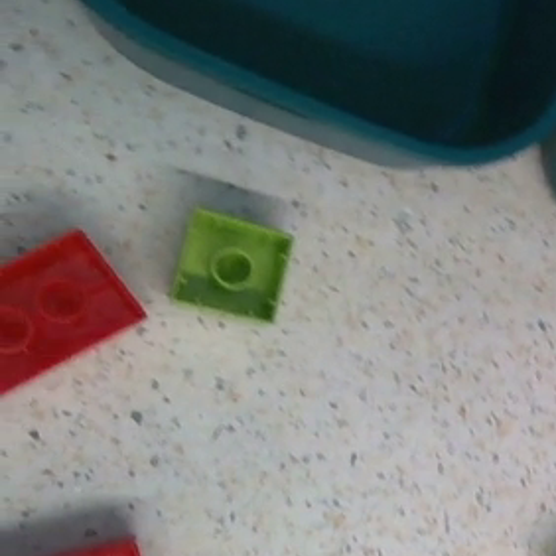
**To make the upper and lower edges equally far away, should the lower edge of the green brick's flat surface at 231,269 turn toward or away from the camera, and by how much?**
turn it 6 degrees away from the camera

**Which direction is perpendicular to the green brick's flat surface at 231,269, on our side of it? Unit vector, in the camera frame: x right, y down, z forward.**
x=0.09, y=-0.10, z=-0.99

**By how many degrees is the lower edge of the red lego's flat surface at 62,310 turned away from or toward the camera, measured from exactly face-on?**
2 degrees toward

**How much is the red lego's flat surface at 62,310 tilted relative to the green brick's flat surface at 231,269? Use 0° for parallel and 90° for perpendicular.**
7 degrees

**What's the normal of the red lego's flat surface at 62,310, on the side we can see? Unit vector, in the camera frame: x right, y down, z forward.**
x=0.20, y=-0.07, z=-0.98

